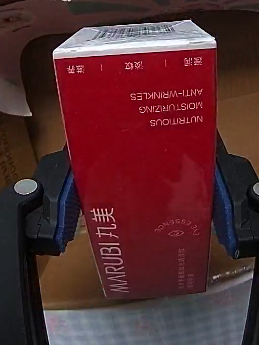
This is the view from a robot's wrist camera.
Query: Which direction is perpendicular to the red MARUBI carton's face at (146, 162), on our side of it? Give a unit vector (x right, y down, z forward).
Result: x=-0.05, y=0.55, z=-0.83
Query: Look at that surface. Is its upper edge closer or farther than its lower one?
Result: Closer
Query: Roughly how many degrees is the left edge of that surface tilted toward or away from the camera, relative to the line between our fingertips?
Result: 0°
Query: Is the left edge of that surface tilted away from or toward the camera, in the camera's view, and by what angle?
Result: 0°
